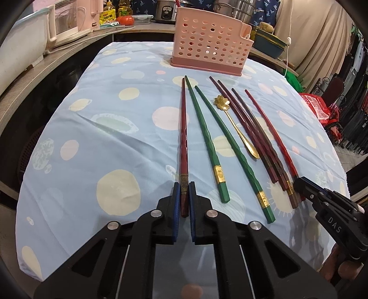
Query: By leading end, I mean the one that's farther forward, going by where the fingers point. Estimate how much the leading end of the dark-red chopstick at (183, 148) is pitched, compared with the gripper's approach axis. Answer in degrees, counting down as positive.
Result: -39
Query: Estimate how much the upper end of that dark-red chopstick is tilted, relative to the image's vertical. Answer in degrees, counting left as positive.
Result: 0
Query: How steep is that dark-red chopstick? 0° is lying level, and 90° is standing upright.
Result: 1°
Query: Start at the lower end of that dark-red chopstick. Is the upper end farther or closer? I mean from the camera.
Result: farther
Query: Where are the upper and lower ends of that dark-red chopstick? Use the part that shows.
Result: (183, 78) and (184, 217)
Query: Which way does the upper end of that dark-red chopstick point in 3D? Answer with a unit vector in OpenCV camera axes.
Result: [-0.01, -0.81, 0.58]
